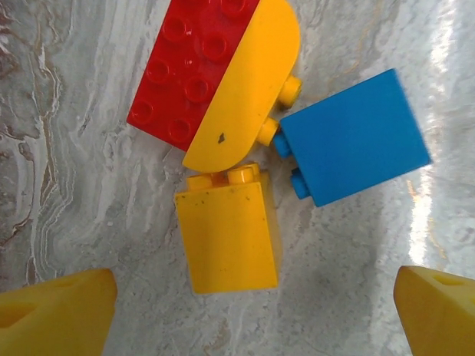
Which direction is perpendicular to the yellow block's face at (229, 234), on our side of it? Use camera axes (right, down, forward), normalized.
[-0.16, 0.12, -0.98]
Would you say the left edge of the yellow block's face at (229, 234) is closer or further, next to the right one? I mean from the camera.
Further.
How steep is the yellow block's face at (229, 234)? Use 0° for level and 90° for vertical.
3 degrees.
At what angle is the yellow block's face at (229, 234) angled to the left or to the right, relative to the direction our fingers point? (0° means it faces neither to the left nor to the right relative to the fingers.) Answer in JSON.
{"direction": "left", "degrees": 6}
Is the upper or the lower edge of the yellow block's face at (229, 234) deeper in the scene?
Lower.
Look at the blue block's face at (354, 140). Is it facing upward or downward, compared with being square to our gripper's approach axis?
Up.
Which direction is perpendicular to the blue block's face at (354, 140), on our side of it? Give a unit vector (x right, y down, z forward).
[-0.19, 0.17, -0.97]
